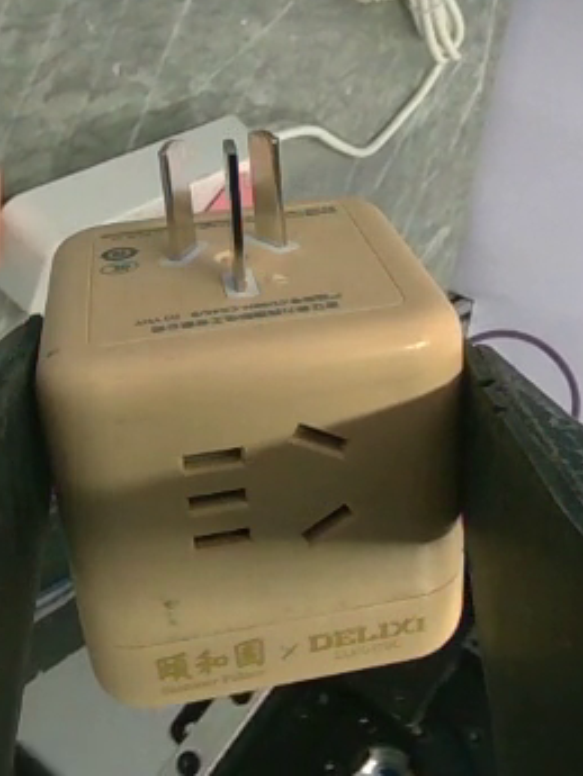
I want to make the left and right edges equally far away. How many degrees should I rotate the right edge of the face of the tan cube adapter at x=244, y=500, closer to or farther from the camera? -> Turn it closer to the camera by 8 degrees
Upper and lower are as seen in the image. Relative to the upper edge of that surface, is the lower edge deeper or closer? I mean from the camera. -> Deeper
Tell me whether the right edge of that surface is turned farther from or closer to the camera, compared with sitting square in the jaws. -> Farther from the camera
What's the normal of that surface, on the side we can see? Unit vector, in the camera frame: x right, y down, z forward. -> x=0.15, y=0.49, z=-0.86
